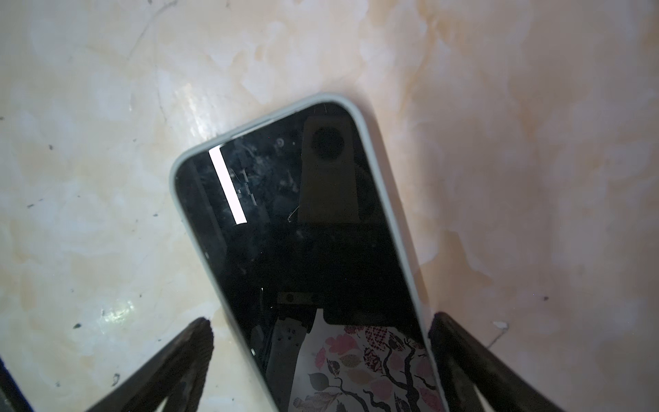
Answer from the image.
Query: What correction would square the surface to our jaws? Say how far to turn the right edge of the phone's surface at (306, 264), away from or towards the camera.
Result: Turn it away from the camera by 2 degrees
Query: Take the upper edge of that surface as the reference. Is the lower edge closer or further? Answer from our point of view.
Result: Further
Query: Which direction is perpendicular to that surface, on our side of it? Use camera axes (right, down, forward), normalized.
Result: x=0.02, y=0.29, z=-0.96
